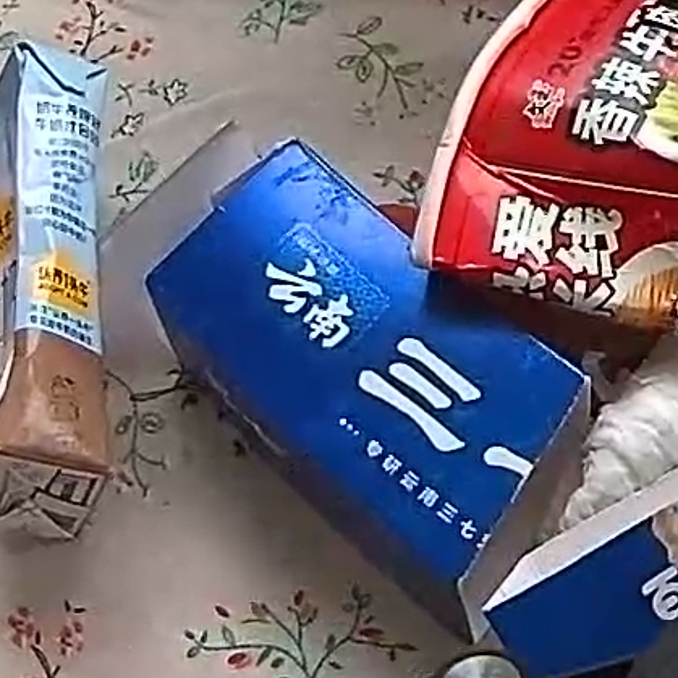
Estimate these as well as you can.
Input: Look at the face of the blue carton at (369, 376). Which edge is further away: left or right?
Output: Left
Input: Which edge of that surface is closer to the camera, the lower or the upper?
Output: Lower
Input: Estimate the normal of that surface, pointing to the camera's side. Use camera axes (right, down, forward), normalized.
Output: (-0.24, -0.42, -0.88)
